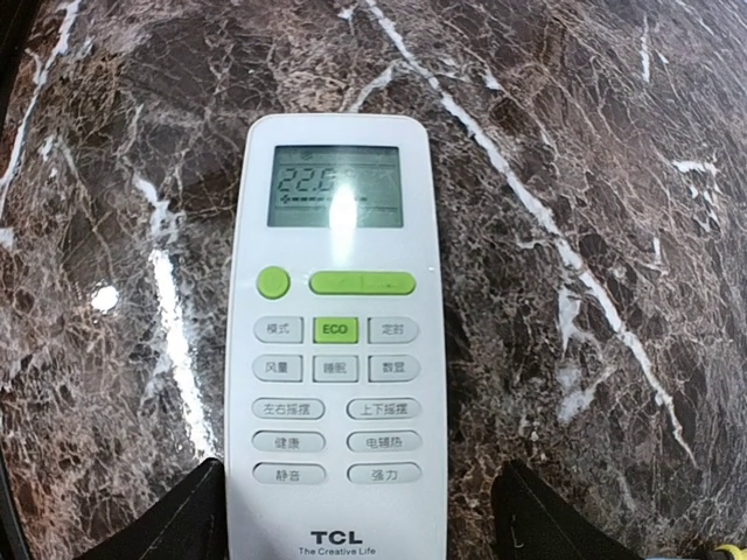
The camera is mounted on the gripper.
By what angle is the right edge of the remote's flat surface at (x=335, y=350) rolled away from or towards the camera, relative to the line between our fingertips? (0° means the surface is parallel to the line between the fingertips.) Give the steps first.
Normal (right, down, forward): x=0.09, y=-0.29, z=-0.95
Line between the fingertips: x=1.00, y=-0.01, z=0.02
Result: 4° away from the camera
